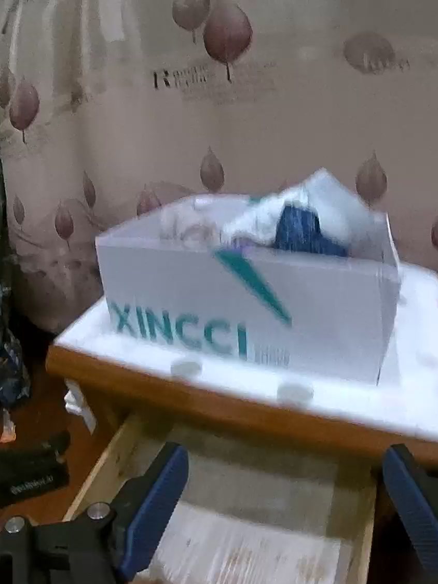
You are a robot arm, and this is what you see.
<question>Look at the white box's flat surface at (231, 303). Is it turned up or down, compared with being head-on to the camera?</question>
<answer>down</answer>
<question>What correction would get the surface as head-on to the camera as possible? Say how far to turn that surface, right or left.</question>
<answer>turn it 26 degrees right</answer>
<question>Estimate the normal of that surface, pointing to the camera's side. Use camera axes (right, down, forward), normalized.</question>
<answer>(-0.41, 0.47, -0.78)</answer>
